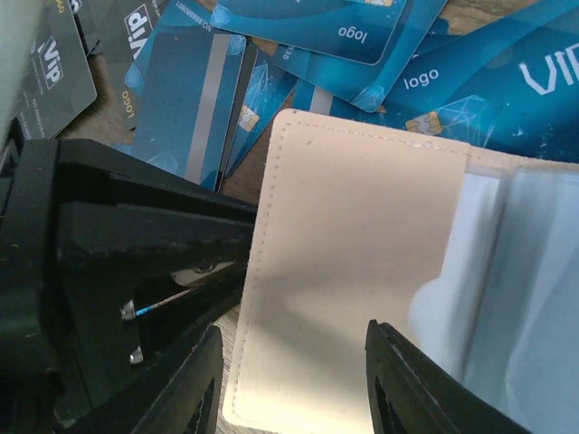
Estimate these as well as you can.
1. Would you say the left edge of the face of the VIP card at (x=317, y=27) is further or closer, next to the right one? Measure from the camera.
Further.
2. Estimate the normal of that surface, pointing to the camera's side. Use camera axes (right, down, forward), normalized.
[-0.40, -0.05, -0.92]
